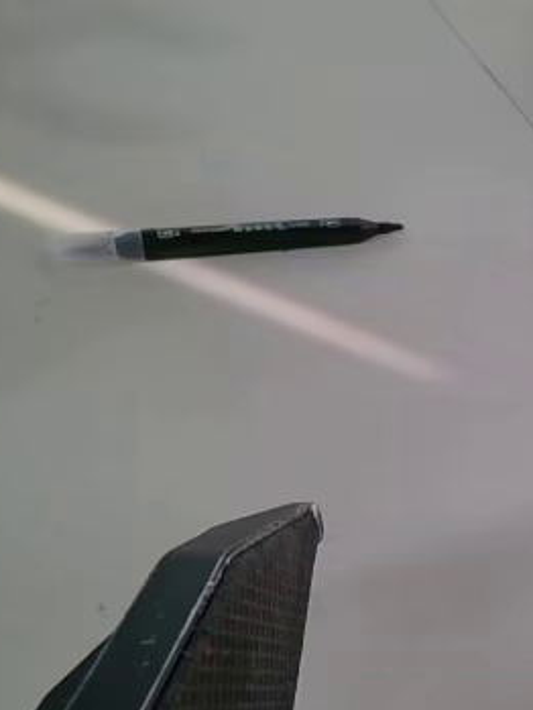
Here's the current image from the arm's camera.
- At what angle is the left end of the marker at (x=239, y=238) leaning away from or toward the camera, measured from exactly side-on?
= Toward by 6°.
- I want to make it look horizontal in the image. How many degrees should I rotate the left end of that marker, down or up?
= Turn it up by 4°.
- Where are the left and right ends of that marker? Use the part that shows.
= (x=62, y=251) and (x=401, y=227)
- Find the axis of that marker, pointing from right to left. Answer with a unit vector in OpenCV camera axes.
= [-0.99, 0.13, -0.11]
